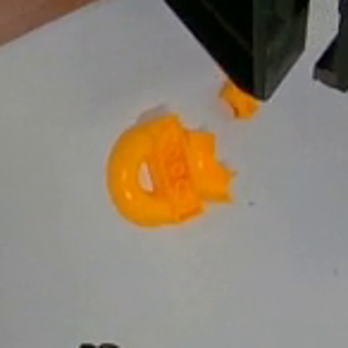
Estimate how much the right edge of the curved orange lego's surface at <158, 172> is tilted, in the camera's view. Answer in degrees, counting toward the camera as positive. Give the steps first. Normal (right, down, forward): [0.47, 0.07, -0.88]
Result: -27
